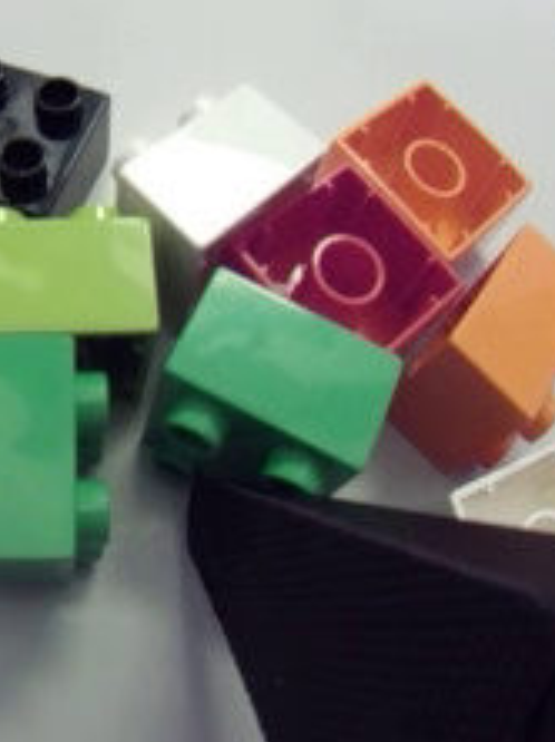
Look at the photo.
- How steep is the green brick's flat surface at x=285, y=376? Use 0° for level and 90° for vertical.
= 3 degrees
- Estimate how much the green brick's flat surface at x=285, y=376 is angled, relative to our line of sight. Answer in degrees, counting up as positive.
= 19
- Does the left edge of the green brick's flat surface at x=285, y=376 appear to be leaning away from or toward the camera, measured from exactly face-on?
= toward
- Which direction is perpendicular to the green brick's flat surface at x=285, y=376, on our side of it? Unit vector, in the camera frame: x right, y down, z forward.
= (0.24, -0.33, -0.91)
